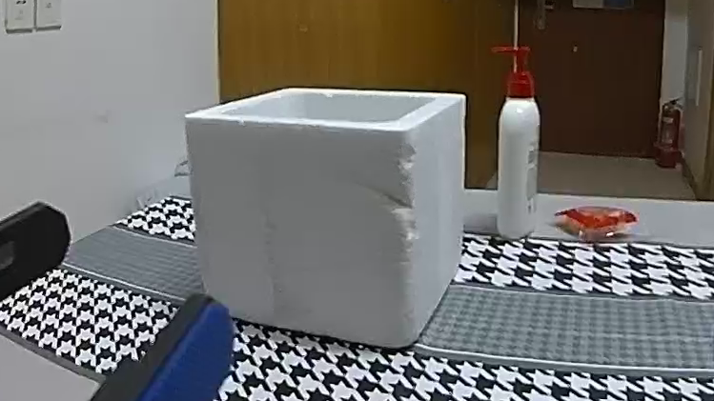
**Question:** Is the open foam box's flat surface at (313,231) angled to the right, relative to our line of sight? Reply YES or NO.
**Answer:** NO

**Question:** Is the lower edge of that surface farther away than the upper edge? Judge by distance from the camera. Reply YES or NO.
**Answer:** YES

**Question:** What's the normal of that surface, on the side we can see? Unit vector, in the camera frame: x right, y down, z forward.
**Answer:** [-0.36, 0.29, -0.88]

